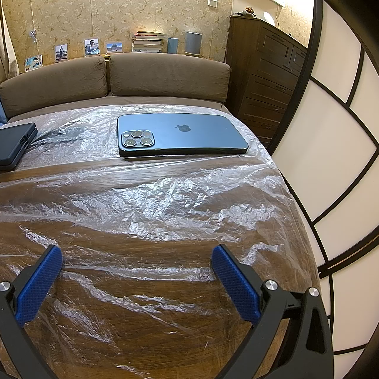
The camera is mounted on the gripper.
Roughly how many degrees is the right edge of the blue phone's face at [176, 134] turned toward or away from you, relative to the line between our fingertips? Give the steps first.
Normal (right, down, forward): [0.22, -0.62, -0.76]
Line between the fingertips: [0.96, 0.01, 0.27]
Result: 0 degrees
